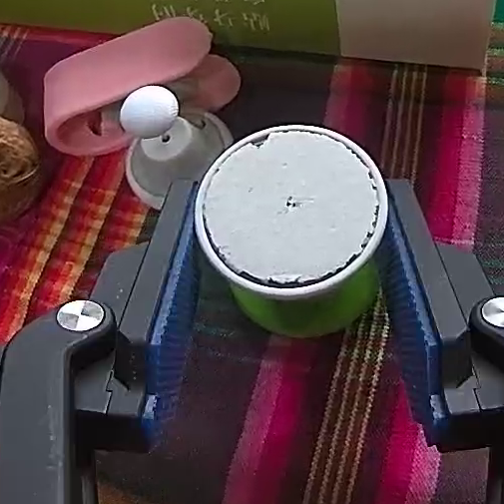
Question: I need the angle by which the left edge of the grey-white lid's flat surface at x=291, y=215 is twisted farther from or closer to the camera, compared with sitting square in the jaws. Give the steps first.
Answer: Normal (right, down, forward): x=-0.13, y=-0.35, z=-0.93
Line between the fingertips: x=1.00, y=0.01, z=-0.05
Result: 5 degrees farther.

